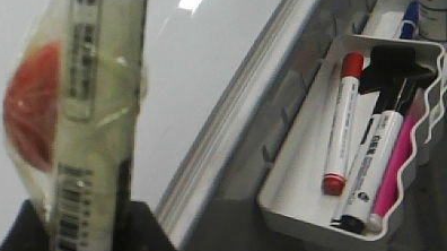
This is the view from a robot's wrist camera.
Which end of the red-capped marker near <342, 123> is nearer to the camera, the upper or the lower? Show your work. Ends: upper <353, 52>; lower <331, 194>
Axis, lower to upper (right, down, forward): x=0.24, y=-0.74, z=0.63
Result: Lower
